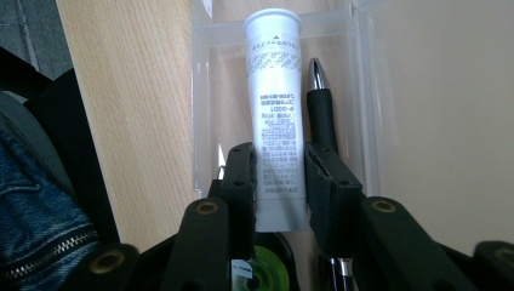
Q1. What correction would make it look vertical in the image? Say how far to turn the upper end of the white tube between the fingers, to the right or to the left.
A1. Turn it right by 3°.

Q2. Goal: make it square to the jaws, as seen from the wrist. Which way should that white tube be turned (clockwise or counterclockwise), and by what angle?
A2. Turn it CW by 4°.

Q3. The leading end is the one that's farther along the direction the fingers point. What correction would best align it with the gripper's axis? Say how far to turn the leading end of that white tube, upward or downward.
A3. Turn it down by 68°.

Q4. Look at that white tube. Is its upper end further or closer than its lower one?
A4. Further.

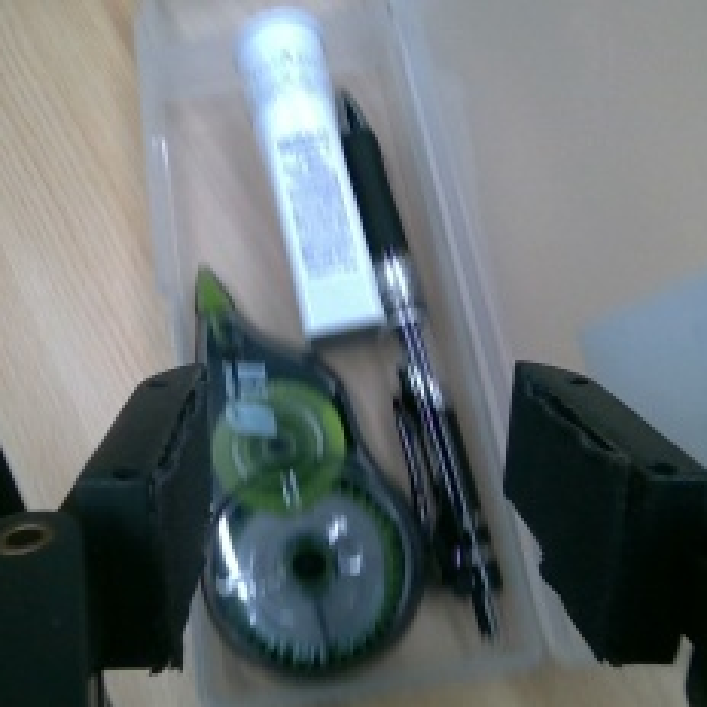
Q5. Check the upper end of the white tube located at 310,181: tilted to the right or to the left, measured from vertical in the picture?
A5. Left.

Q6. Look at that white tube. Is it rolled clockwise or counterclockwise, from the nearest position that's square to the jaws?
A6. CCW.

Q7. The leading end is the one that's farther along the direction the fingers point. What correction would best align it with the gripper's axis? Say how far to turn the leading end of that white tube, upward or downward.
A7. Turn it down by 60°.

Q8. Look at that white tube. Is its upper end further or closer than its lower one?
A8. Further.

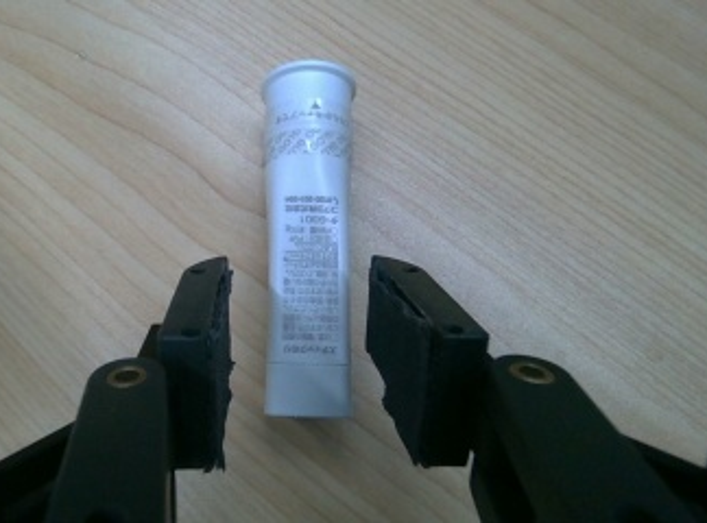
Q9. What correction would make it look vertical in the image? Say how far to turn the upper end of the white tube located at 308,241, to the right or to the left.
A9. 0°.

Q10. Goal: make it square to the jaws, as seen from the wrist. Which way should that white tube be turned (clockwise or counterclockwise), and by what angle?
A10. Turn it CCW by 1°.

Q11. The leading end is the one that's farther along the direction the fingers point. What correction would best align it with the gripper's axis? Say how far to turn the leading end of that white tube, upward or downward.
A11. Turn it down by 60°.

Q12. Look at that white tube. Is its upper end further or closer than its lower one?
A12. Further.

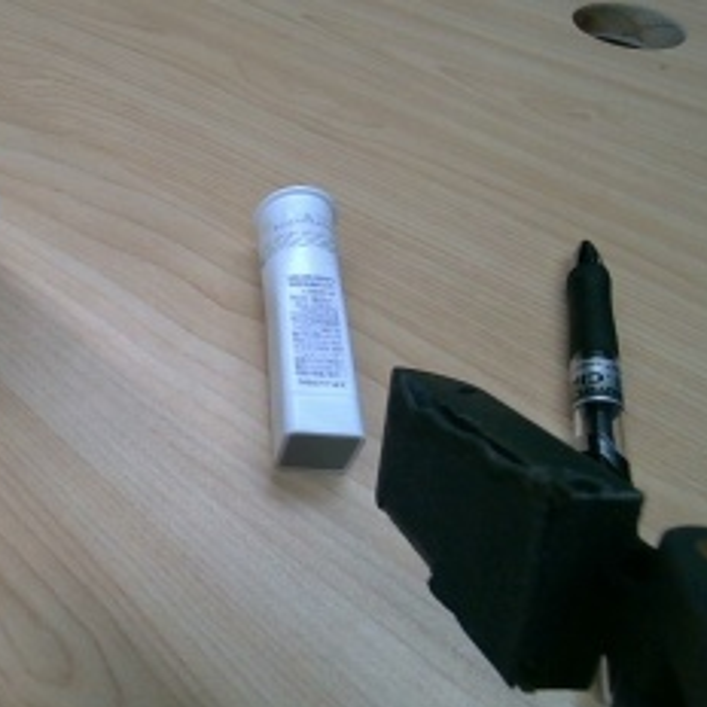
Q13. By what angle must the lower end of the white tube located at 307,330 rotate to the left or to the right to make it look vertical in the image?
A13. Turn it left by 8°.

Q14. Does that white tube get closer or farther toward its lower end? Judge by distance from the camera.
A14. Closer.

